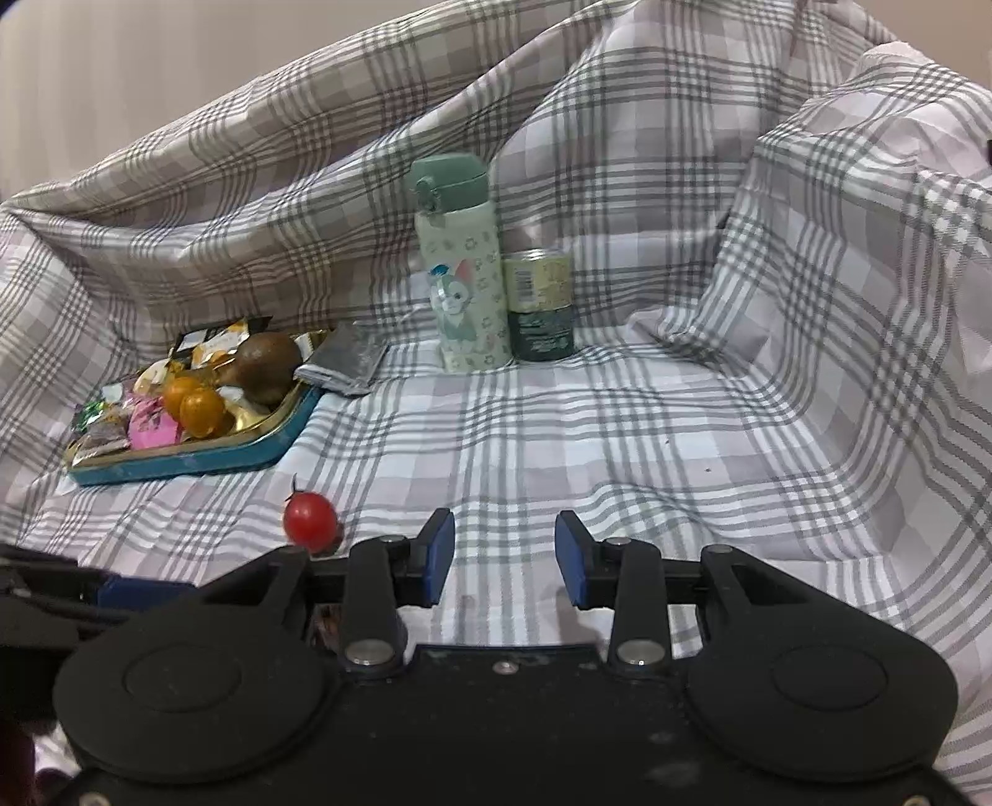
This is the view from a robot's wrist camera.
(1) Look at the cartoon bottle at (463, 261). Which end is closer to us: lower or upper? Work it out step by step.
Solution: Ends: upper (447, 153); lower (480, 370)
Axis, lower to upper (right, down, forward): [-0.12, -0.81, -0.57]
Result: Upper
